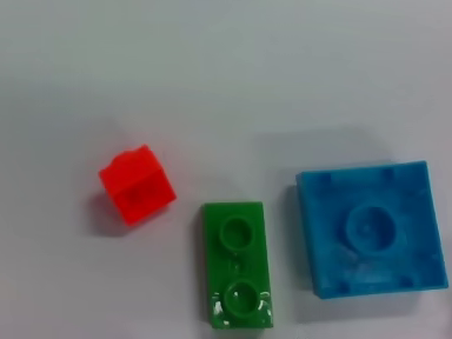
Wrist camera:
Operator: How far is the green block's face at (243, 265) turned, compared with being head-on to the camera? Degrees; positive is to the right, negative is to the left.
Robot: 1
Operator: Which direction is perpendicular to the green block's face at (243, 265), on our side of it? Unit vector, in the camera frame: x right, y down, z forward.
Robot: [0.00, -0.09, -1.00]
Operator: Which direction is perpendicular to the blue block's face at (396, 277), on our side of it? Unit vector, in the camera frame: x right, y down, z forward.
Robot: [0.06, -0.07, -1.00]
